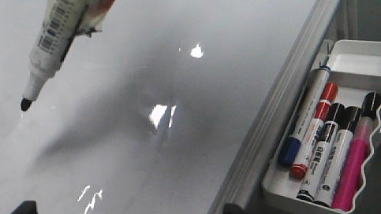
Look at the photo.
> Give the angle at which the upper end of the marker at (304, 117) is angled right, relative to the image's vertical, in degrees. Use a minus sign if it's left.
22
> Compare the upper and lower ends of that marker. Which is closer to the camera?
The lower end.
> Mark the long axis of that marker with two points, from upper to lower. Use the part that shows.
(325, 66) and (283, 166)
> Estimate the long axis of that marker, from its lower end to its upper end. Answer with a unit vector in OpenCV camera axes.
(0.42, -0.68, 0.60)
